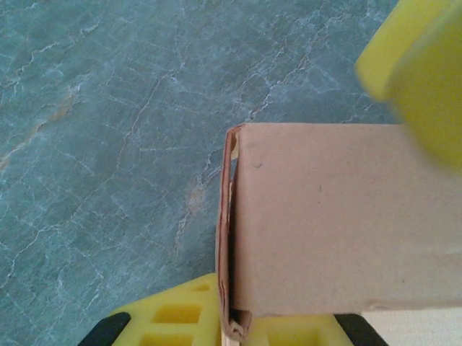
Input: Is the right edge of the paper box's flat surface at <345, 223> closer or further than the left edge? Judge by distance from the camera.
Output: further
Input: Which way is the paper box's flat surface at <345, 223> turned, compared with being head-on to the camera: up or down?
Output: up
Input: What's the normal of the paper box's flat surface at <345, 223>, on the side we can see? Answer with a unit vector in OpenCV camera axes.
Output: [0.10, -0.32, -0.94]
